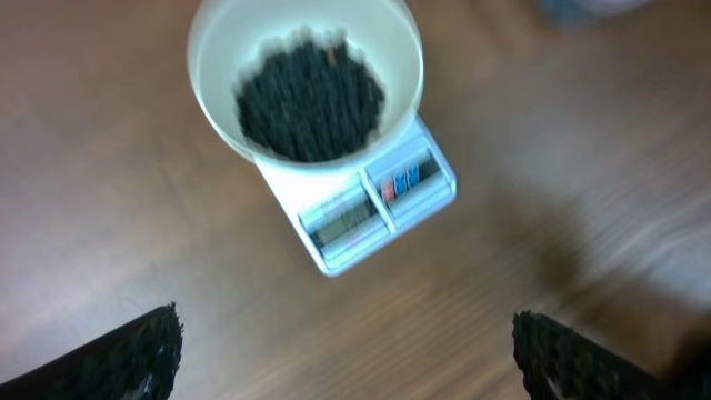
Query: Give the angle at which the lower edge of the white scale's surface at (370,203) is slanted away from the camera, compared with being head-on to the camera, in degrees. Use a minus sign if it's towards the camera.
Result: -3
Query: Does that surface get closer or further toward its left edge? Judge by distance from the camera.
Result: closer
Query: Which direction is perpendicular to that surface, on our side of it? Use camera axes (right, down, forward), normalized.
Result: [0.13, -0.06, -0.99]
